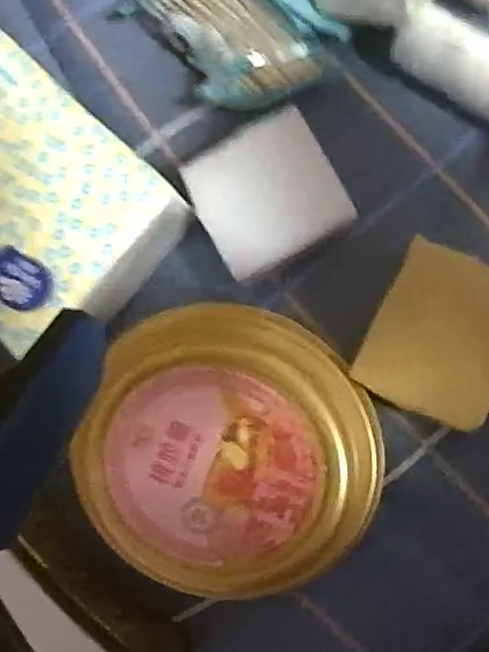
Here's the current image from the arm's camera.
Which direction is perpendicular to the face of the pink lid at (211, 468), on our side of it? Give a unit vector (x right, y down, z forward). [-0.13, -0.04, -0.99]
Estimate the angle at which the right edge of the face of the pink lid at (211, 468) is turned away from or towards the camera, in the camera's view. towards by 11 degrees
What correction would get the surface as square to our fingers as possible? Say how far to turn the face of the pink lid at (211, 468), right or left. turn it left by 1 degree
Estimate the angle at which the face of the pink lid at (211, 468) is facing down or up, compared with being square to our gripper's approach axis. up by 35 degrees
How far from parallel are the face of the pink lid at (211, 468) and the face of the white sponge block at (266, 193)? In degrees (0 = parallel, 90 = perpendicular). 3 degrees
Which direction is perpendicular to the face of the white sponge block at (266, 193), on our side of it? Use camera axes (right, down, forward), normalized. [-0.08, -0.01, -1.00]
